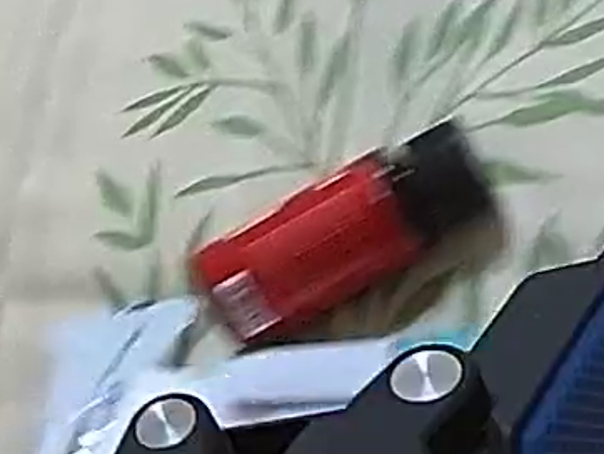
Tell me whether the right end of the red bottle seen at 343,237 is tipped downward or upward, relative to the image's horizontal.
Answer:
Upward
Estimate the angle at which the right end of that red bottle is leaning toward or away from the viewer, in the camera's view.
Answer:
14 degrees toward the viewer
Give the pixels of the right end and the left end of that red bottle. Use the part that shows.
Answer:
476,158 and 213,315
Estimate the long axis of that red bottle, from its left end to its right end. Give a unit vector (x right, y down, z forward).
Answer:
x=0.84, y=-0.48, z=-0.26
